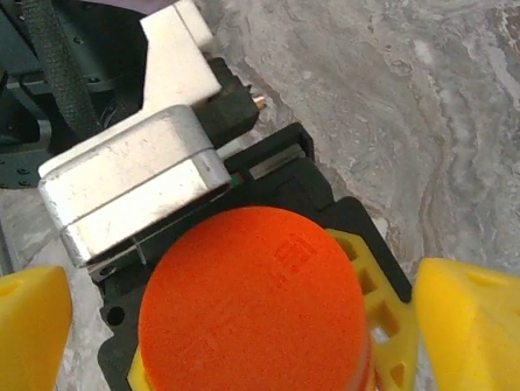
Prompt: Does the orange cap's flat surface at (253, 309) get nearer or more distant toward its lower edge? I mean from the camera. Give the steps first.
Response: Normal (right, down, forward): [-0.13, -0.53, -0.84]
Result: Nearer

